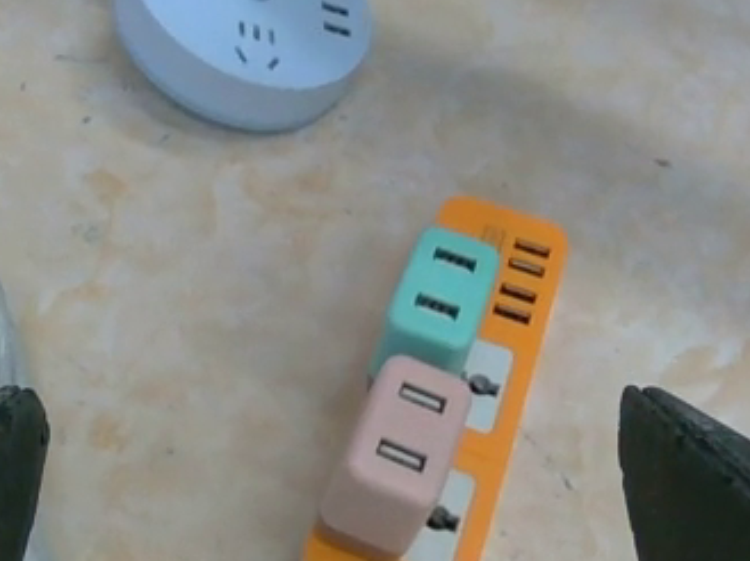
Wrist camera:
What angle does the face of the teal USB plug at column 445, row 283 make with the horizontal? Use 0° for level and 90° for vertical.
2 deg
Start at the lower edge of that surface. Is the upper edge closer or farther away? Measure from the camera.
farther away
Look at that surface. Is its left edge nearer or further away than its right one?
nearer
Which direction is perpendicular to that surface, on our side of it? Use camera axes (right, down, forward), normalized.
[0.14, -0.58, -0.80]
